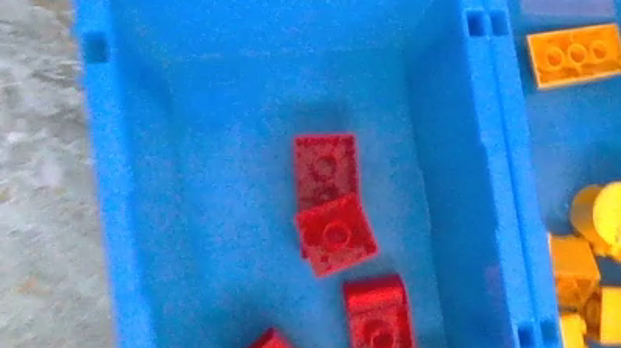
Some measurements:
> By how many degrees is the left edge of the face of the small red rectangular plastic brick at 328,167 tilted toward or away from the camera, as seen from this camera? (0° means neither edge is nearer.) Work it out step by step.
Normal (right, down, forward): x=0.05, y=-0.16, z=-0.99
Result: Toward the camera by 5 deg.
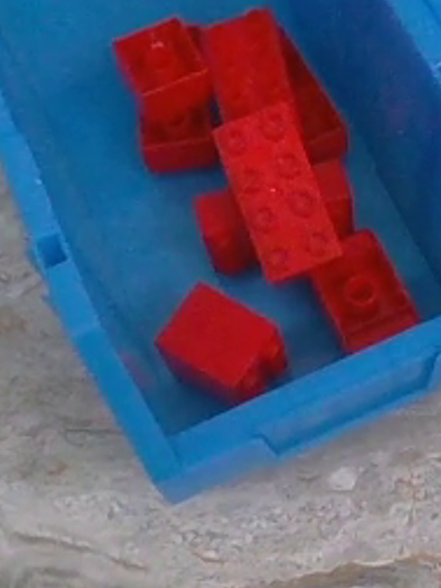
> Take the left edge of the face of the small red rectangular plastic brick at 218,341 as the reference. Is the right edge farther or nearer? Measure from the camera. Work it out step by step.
Normal (right, down, forward): x=-0.23, y=-0.41, z=-0.88
Result: Nearer.
